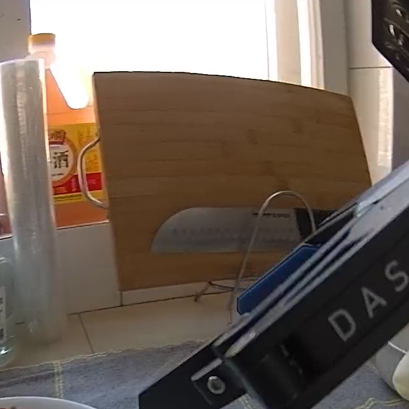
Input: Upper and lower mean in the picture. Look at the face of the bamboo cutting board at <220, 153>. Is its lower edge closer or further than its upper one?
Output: closer
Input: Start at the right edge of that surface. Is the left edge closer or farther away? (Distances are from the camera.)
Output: closer
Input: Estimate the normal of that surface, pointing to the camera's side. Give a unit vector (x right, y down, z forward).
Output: (0.37, -0.25, -0.90)
